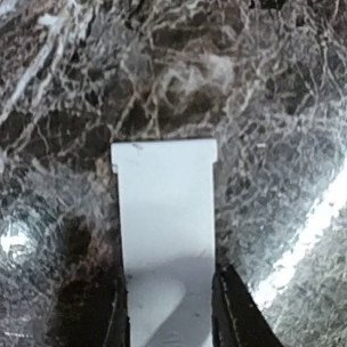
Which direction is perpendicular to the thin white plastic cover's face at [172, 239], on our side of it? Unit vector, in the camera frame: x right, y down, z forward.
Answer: (0.08, 0.12, -0.99)
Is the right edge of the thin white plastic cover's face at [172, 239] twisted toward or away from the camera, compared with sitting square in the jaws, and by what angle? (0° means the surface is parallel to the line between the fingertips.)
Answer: Away by 4 degrees.
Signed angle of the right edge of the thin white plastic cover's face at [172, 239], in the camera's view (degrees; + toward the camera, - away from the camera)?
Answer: -5
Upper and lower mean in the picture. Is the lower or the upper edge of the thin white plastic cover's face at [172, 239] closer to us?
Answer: Upper.
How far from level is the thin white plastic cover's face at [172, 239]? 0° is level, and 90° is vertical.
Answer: 2 degrees.
